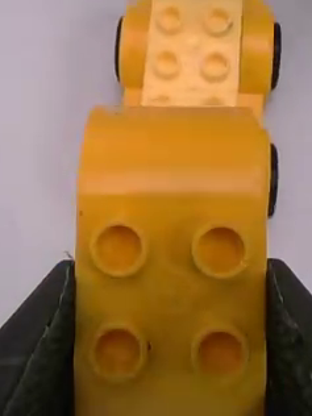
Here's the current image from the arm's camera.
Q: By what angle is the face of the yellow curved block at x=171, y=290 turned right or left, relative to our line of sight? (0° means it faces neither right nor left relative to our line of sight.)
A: 0 deg
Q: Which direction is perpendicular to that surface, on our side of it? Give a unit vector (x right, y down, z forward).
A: (-0.02, -0.02, -1.00)
